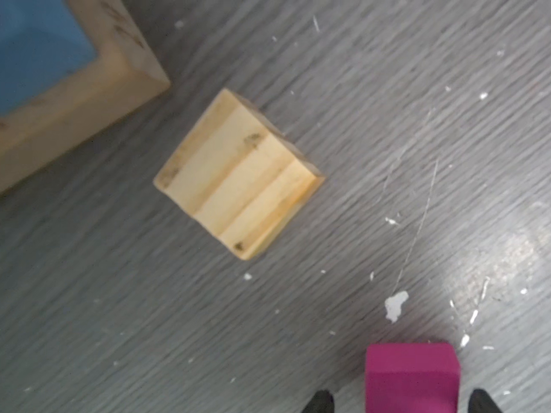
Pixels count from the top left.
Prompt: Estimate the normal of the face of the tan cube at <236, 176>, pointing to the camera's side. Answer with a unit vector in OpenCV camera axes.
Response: [-0.34, 0.11, -0.93]

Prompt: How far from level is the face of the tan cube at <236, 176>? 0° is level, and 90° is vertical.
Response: 1°.

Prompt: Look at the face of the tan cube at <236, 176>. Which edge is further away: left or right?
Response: Left.

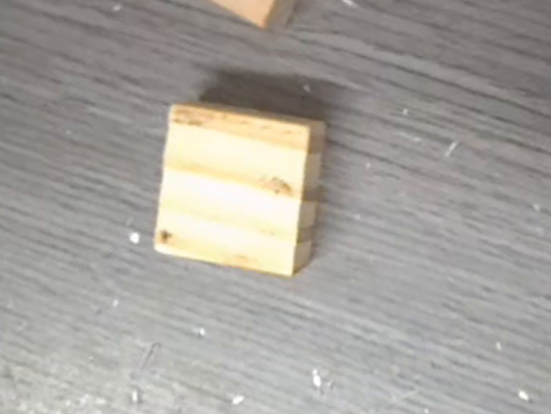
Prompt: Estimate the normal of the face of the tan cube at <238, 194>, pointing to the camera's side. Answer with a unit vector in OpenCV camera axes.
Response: [-0.31, 0.13, -0.94]

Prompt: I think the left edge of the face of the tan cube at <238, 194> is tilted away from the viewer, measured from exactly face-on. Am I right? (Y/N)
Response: Y

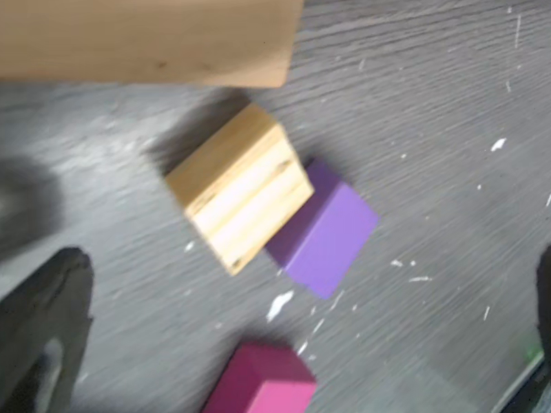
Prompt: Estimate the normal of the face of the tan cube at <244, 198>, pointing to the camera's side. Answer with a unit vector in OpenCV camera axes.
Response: [0.59, 0.49, -0.65]

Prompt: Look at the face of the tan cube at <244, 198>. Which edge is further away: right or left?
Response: Right.

